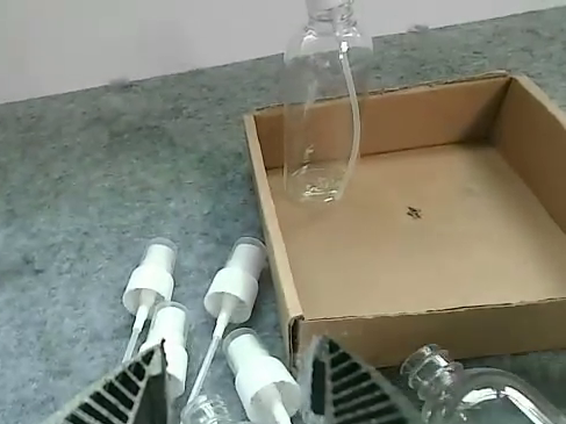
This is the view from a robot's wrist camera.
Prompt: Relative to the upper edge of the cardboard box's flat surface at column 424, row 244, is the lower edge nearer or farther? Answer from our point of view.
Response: nearer

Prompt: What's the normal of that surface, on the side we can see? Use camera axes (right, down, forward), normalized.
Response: x=-0.02, y=-0.75, z=-0.66

